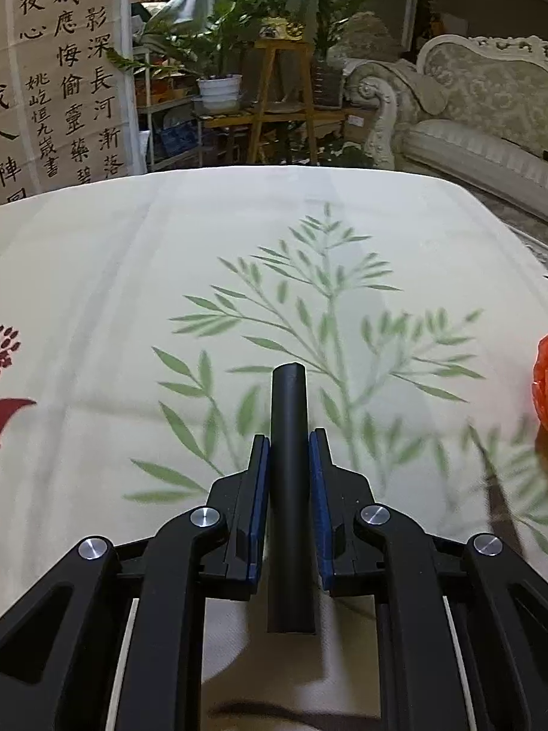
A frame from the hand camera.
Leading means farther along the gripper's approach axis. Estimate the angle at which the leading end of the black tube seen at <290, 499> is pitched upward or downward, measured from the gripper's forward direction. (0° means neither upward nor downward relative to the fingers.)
34 deg up
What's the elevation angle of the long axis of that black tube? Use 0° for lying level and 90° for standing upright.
0 deg
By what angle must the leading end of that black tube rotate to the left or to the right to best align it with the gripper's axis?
0 deg
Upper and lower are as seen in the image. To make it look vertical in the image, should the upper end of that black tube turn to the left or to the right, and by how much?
0 deg
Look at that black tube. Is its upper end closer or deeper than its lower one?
deeper
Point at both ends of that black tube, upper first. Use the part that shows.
<289, 363> and <291, 633>
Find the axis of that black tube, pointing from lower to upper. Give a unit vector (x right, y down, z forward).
[0.02, -0.78, 0.63]
